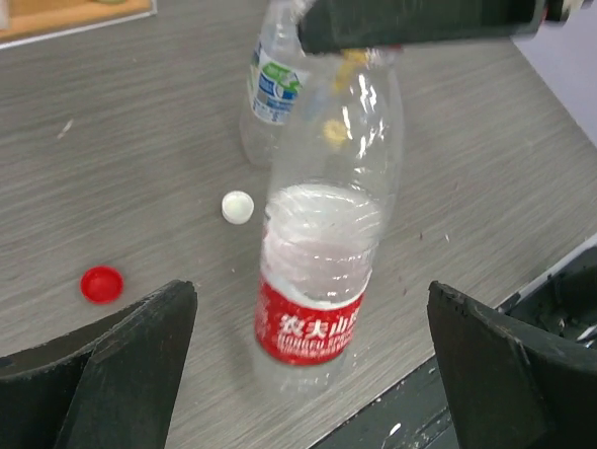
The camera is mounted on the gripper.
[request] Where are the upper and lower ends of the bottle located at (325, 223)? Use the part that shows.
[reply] (362, 45) and (290, 393)
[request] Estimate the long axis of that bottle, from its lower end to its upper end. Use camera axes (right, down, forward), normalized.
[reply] x=0.16, y=-0.89, z=-0.43
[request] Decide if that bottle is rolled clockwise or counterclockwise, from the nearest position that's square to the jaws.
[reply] CW
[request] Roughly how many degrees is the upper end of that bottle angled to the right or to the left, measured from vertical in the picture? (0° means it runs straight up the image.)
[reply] 12° right
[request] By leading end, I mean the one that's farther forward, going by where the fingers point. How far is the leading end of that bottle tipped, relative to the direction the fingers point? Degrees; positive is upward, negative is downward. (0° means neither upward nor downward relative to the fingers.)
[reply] 68
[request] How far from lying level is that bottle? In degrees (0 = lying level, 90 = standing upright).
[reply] 51°
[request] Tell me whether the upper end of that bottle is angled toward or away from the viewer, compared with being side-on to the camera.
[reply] Toward
